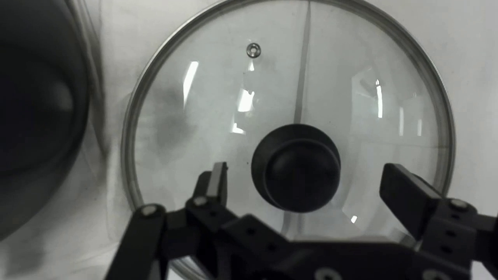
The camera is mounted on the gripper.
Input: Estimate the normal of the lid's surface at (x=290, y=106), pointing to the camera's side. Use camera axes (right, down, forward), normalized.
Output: (0.00, 0.14, -0.99)
